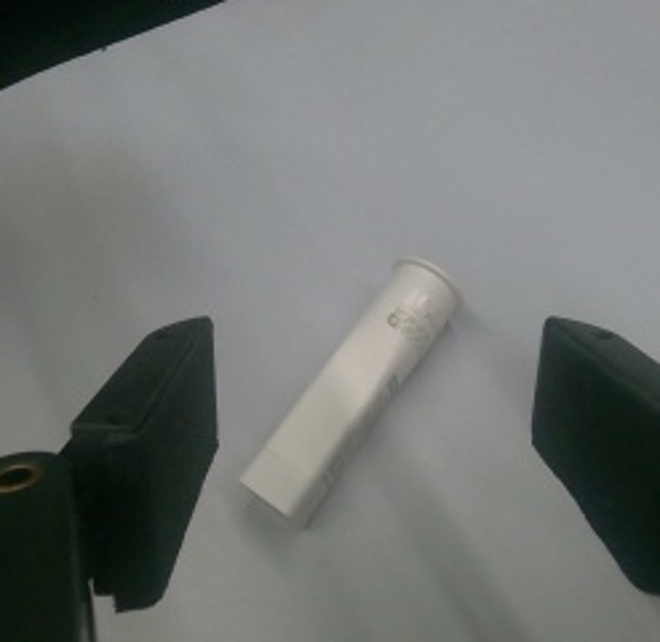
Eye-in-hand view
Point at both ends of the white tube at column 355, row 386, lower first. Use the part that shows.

column 268, row 505 and column 439, row 269

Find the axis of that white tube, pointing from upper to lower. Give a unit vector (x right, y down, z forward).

(-0.58, 0.74, -0.34)

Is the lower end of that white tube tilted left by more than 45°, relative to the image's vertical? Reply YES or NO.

NO

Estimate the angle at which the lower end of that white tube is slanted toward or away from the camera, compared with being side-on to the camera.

toward the camera by 18°

